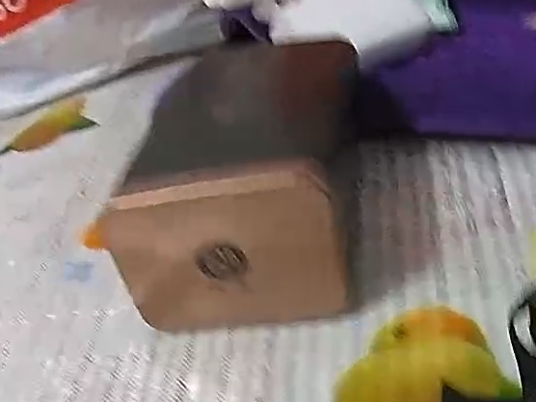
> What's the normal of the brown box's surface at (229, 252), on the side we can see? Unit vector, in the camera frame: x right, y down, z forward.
x=-0.13, y=0.56, z=-0.82
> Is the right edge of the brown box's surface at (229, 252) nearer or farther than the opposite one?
Nearer.
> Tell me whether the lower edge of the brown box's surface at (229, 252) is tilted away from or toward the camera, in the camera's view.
Away from the camera.
